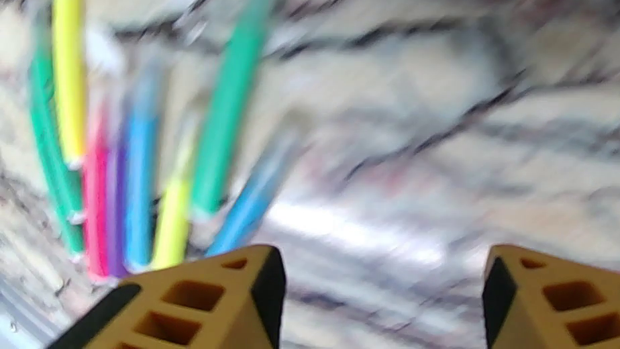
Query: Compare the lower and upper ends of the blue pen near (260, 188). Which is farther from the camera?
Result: the lower end
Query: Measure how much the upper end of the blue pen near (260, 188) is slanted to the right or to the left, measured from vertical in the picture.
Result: 30 degrees to the right
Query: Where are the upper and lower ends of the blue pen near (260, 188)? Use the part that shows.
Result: (305, 112) and (217, 262)
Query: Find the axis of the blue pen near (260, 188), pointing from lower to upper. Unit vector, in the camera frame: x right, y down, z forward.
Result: x=0.50, y=-0.83, z=-0.24
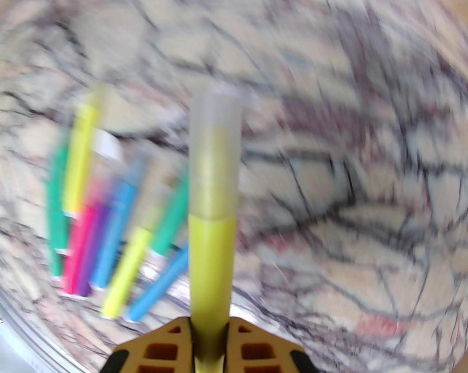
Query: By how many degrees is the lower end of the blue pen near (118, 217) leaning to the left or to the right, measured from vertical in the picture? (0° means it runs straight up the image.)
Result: 18 degrees to the left
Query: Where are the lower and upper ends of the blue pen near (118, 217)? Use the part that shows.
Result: (98, 288) and (143, 146)
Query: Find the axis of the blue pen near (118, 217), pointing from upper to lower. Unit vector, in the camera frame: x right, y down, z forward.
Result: x=-0.36, y=0.93, z=-0.04
